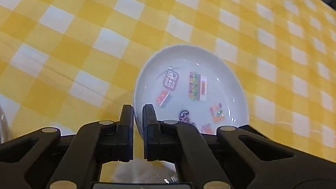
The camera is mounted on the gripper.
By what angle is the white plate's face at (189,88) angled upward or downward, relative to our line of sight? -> up by 18 deg
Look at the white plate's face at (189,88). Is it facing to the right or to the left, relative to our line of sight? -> right
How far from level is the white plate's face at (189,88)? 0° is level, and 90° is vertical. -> 8 deg
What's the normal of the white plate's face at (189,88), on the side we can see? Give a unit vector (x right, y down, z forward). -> [0.41, -0.26, -0.88]
